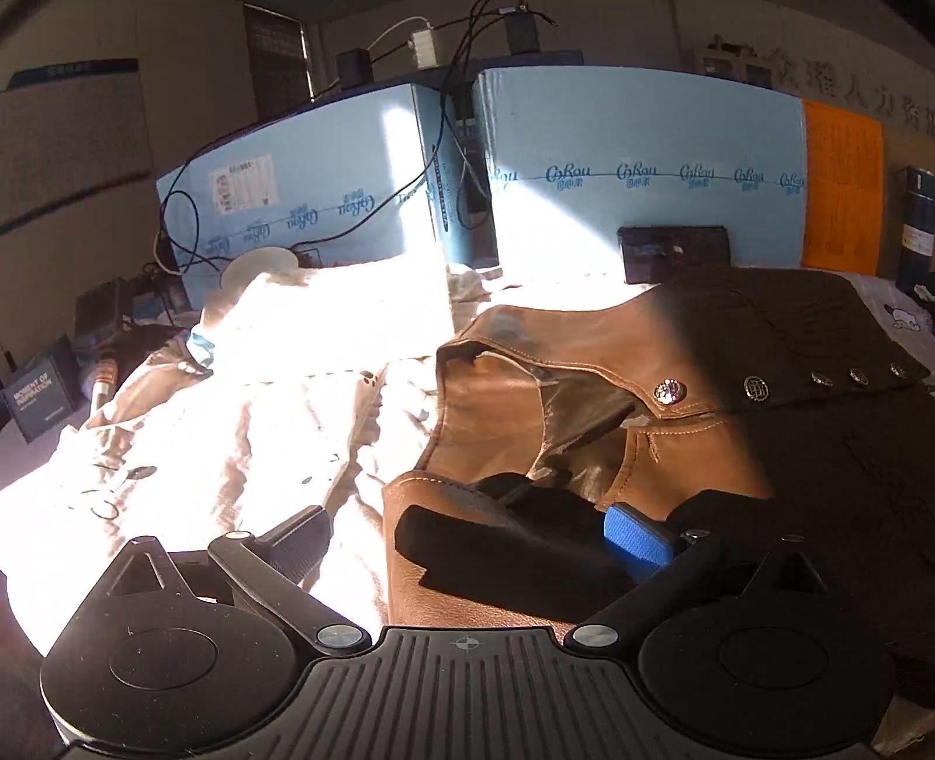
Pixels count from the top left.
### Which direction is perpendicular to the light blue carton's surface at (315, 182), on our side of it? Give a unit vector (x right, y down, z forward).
[-0.22, 0.52, -0.83]

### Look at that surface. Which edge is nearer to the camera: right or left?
right

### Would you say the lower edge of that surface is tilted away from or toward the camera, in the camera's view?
away

